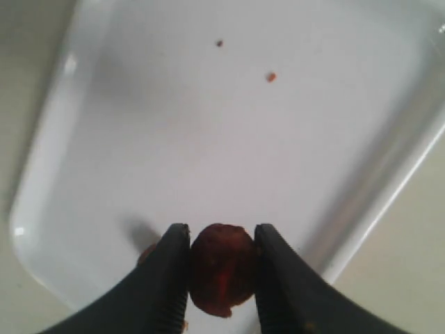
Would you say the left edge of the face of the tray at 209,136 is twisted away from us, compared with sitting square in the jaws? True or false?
True
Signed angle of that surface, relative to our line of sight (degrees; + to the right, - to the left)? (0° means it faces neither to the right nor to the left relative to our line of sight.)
-21
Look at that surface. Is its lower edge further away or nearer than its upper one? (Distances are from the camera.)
Further away
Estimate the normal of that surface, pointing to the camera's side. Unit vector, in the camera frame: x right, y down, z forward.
(-0.32, 0.22, -0.92)
